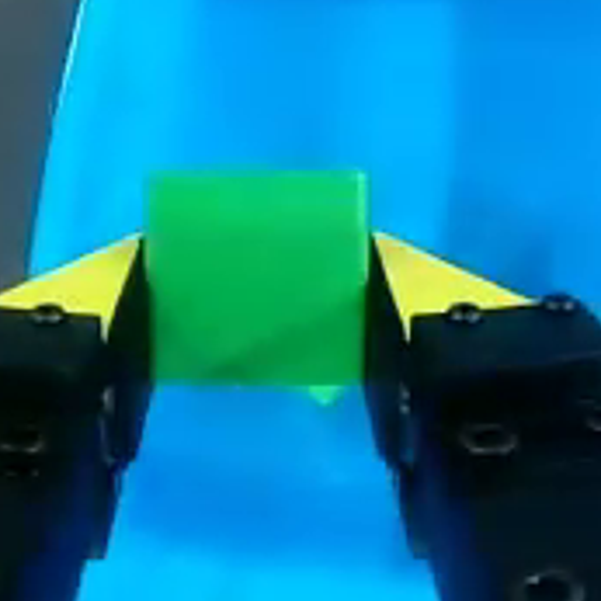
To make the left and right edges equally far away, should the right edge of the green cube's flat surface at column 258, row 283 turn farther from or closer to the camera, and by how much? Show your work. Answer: Normal (right, down, forward): x=-0.02, y=0.22, z=-0.98
Result: turn it farther from the camera by 5 degrees
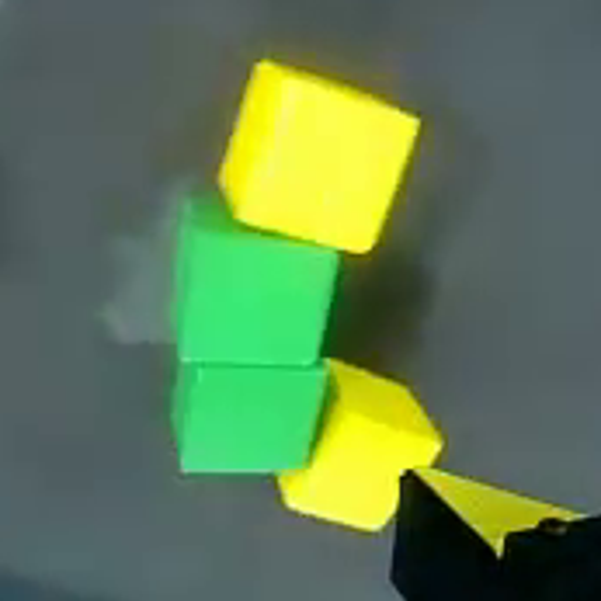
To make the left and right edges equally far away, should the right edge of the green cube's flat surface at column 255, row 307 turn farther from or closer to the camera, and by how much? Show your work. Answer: Normal (right, down, forward): x=0.11, y=0.38, z=-0.92
Result: turn it closer to the camera by 3 degrees
